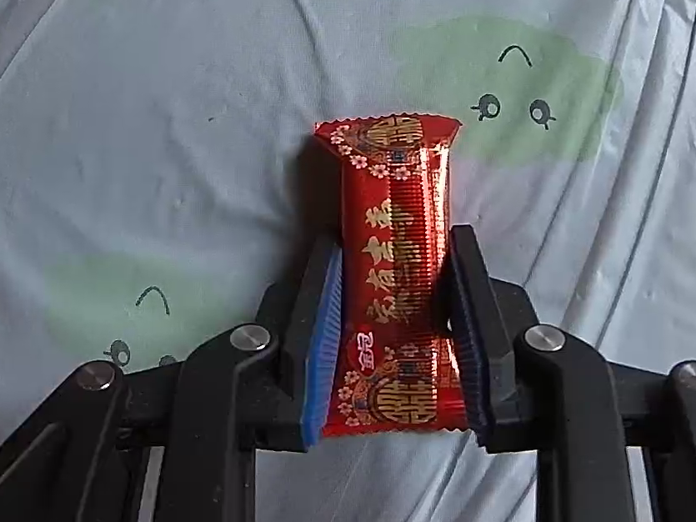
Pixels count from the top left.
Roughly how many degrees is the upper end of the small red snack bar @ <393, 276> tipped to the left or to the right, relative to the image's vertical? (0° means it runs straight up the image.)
left by 1°
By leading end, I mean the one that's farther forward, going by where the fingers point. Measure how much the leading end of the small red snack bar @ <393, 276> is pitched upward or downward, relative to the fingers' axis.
up by 57°
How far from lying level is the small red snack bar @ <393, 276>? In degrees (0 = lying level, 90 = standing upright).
4°
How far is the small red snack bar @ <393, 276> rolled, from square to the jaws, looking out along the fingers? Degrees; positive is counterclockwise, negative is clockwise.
1
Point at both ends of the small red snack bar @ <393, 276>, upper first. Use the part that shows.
<391, 114> and <396, 435>
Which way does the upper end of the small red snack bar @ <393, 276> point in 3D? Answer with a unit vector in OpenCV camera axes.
x=0.00, y=-1.00, z=0.01
